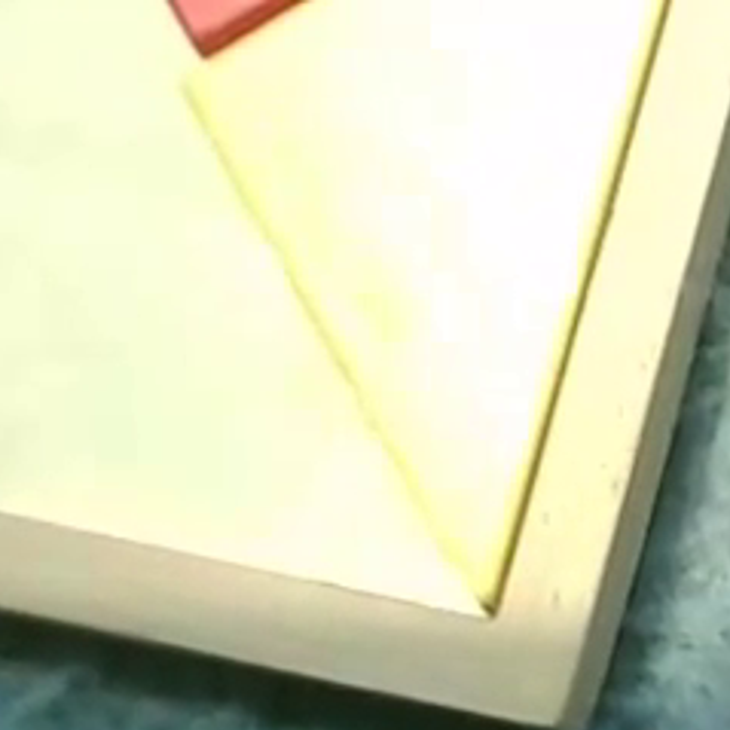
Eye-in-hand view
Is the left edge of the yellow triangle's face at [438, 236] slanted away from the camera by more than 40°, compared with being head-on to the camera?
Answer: No.
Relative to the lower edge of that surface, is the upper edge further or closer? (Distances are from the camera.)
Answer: Further.
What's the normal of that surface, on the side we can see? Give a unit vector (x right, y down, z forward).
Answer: x=-0.42, y=-0.37, z=-0.83
